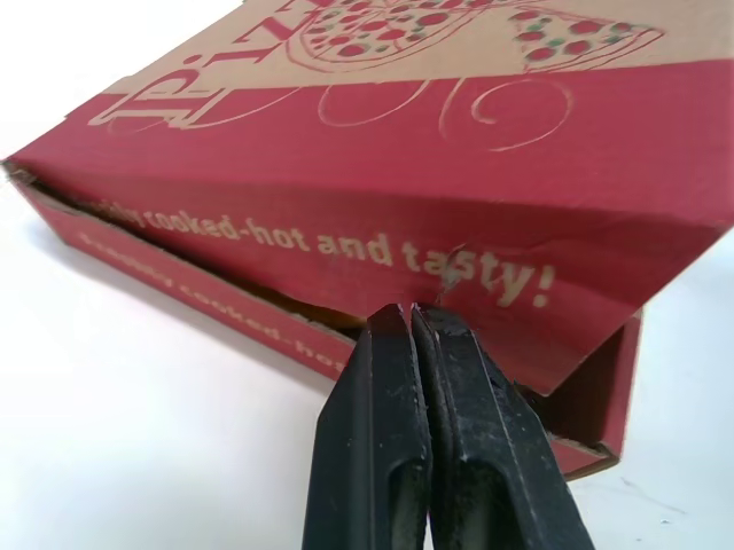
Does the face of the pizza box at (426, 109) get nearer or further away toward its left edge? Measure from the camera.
further away
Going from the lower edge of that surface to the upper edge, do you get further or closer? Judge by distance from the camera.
further
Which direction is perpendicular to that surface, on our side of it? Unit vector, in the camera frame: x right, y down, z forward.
x=-0.26, y=-0.68, z=-0.69
